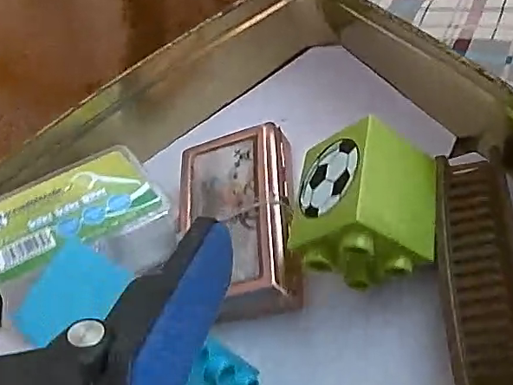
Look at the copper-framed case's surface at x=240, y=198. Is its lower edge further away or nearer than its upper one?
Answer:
nearer
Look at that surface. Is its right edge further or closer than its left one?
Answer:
closer
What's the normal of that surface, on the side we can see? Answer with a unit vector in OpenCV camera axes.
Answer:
(-0.43, -0.51, -0.74)
